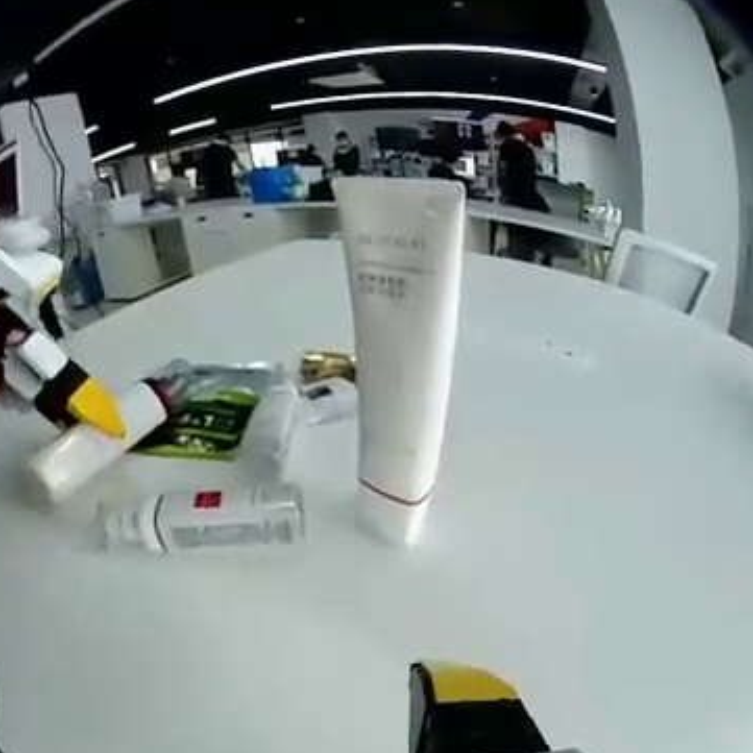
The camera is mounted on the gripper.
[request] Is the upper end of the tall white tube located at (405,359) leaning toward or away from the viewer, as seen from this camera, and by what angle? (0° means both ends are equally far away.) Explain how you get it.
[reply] Ends: upper (394,177); lower (391,542)
Axis, lower to upper (right, down, forward): (0.01, -0.93, -0.37)
Result: 23 degrees toward
